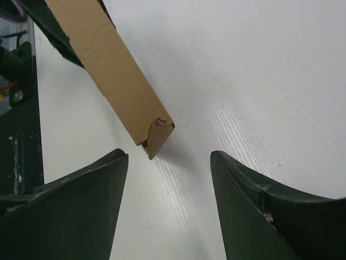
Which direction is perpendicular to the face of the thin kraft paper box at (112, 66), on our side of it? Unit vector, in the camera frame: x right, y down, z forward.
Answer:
x=0.06, y=-0.02, z=-1.00
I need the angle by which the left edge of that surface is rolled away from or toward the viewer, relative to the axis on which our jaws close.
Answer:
3° toward.
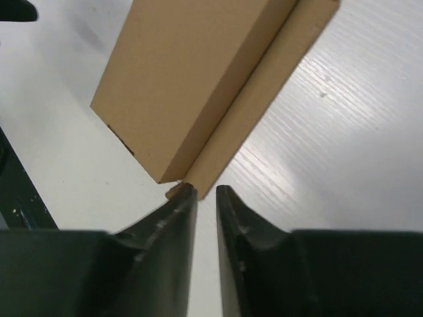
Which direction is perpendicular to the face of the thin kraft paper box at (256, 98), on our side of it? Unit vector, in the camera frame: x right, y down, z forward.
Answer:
x=-0.49, y=0.10, z=-0.86
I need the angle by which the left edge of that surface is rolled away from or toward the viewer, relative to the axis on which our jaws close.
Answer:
30° away.
